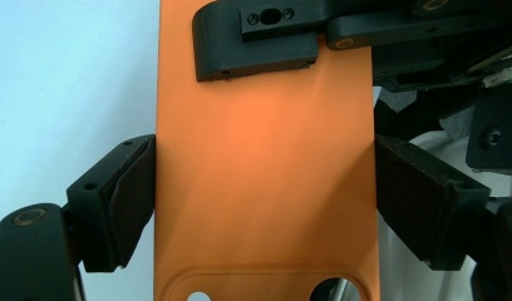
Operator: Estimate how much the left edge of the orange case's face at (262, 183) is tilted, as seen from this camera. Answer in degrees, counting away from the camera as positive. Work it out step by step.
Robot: Normal (right, down, forward): [0.03, -0.01, -1.00]
Result: -3
